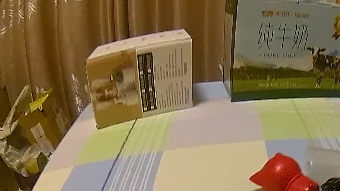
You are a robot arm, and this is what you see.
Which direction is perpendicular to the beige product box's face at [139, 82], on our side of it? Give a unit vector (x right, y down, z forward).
[0.09, 0.32, -0.94]

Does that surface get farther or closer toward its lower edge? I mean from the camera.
Farther.

